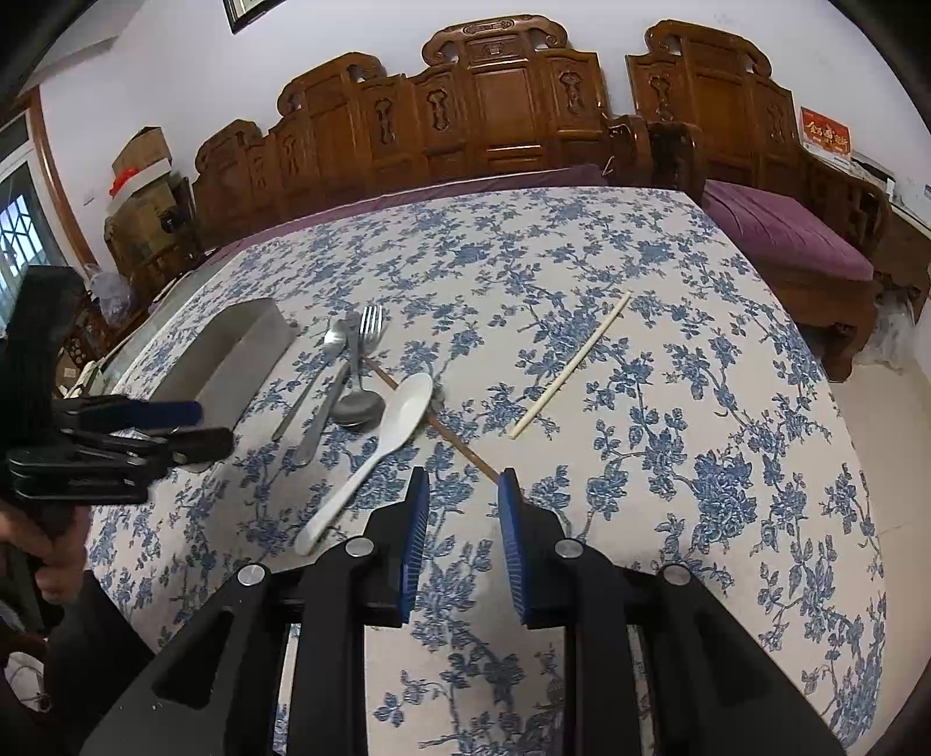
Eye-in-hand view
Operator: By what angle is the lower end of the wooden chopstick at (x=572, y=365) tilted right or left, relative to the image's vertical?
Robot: left by 40 degrees
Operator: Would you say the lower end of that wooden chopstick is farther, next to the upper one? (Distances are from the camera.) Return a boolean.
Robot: false
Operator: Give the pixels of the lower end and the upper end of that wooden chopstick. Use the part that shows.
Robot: (x=510, y=437) and (x=631, y=291)
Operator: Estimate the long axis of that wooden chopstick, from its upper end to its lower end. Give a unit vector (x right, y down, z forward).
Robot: x=-0.66, y=0.62, z=-0.43
